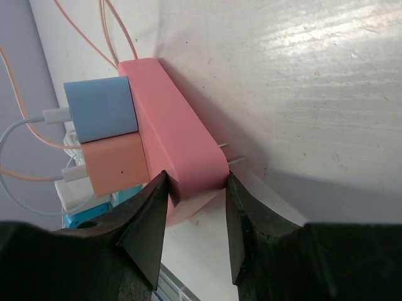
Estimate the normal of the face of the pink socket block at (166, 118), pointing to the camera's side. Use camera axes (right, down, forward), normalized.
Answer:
(0.03, -0.66, -0.75)
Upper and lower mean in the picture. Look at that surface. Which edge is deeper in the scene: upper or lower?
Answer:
upper
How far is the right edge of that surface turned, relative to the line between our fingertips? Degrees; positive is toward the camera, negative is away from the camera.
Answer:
-3
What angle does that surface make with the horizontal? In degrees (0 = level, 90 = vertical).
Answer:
77 degrees
